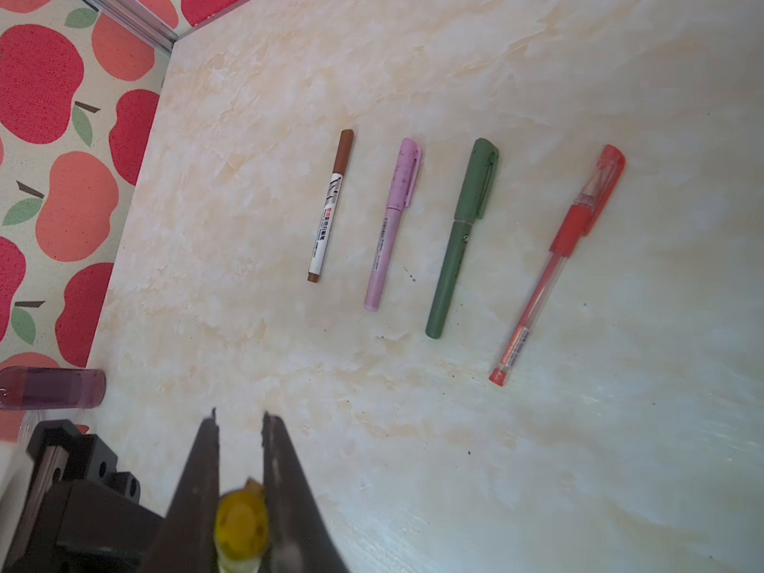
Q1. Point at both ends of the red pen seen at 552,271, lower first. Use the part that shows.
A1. 493,382 and 618,146

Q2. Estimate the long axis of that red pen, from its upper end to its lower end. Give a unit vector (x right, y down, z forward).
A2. [-0.45, 0.89, 0.06]

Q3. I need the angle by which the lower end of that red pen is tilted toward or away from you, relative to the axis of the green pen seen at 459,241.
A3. 1° away

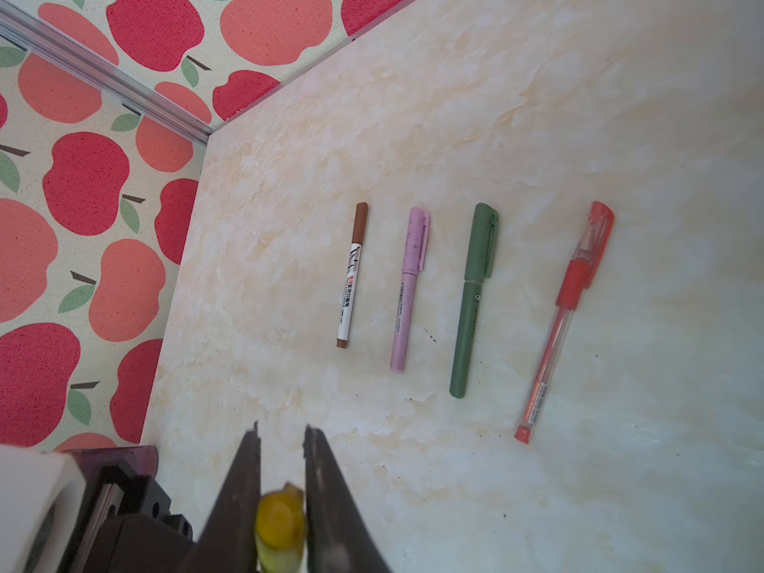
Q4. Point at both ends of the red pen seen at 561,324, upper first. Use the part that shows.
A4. 605,202 and 520,440

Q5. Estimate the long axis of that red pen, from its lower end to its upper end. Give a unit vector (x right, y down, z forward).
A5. [0.35, -0.94, 0.00]

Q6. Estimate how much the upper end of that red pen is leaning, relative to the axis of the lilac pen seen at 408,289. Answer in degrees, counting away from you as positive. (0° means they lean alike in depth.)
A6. -2

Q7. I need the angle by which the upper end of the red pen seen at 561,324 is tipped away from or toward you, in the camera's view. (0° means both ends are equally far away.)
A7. 4° away

